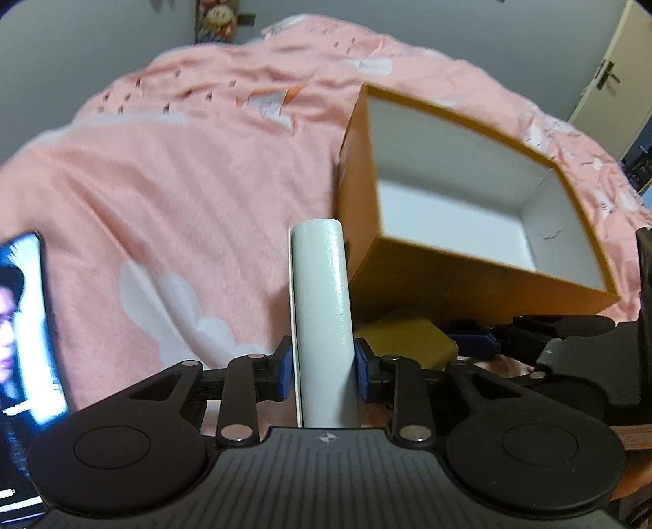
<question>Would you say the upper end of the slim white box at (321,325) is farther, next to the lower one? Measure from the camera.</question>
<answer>Yes</answer>
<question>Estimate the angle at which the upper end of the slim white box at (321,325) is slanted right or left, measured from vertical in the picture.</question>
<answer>4° left</answer>
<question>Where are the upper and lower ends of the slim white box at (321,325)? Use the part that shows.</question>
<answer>(314,219) and (329,430)</answer>
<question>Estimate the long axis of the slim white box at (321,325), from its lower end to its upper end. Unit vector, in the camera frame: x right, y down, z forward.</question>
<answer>(-0.07, -0.92, 0.38)</answer>
